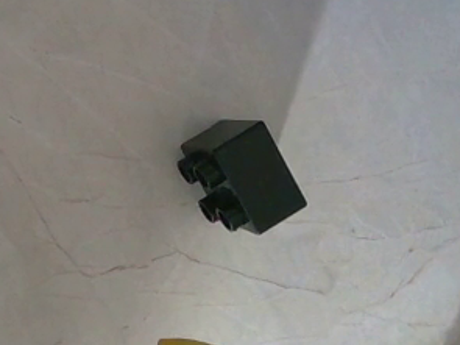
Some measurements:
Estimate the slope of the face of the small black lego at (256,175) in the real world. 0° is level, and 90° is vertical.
2°
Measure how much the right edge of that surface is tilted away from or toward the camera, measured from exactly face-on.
away by 24°
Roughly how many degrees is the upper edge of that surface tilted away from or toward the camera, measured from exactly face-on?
toward by 5°
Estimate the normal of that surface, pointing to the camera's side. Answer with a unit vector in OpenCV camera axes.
x=0.37, y=0.08, z=-0.93
